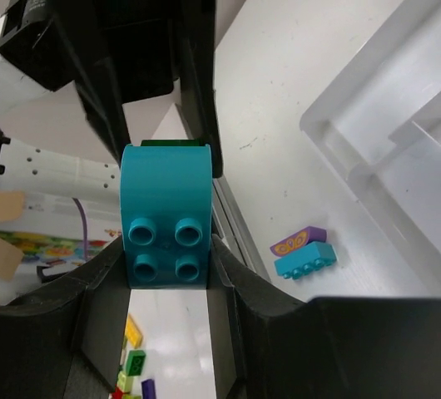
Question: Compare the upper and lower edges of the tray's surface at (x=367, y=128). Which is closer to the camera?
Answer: The lower edge.

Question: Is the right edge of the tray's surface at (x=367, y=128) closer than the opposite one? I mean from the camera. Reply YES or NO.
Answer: YES

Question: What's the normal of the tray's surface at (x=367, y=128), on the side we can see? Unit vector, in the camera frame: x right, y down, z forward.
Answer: (-0.78, -0.20, -0.60)

